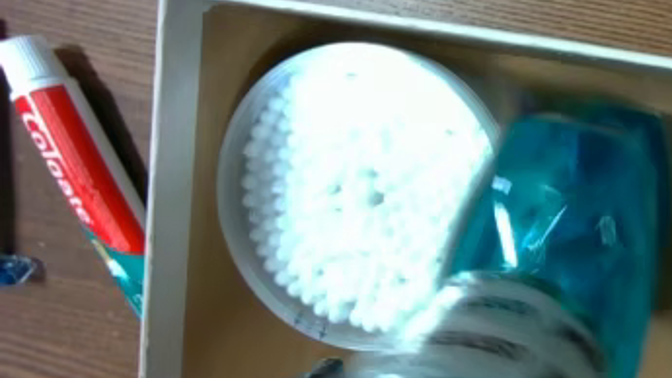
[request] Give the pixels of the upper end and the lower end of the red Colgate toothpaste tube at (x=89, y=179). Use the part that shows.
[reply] (x=24, y=36) and (x=148, y=309)
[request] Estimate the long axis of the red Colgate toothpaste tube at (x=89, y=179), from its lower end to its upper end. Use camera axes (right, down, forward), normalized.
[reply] x=-0.36, y=-0.93, z=0.02
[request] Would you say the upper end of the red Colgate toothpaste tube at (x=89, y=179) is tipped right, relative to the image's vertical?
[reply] no
